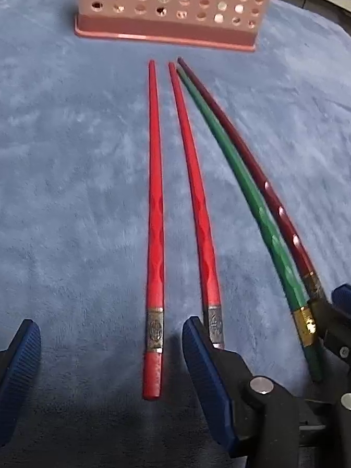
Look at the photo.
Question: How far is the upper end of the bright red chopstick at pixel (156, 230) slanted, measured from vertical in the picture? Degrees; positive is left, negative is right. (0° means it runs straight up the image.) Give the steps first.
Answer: Ends: upper (151, 60); lower (152, 399)
Result: 0

